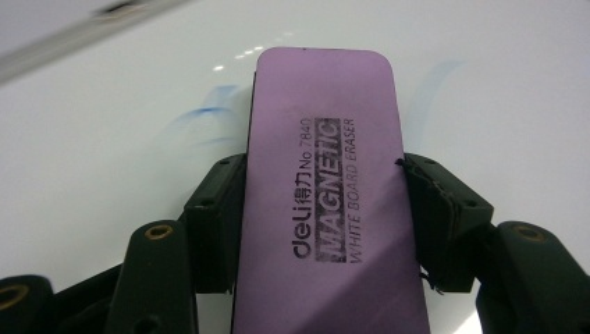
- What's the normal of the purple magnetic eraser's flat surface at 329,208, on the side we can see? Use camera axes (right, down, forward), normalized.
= x=0.06, y=-0.36, z=-0.93
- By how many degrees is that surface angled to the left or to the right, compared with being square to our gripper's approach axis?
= 4° right
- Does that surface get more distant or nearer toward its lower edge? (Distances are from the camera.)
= nearer
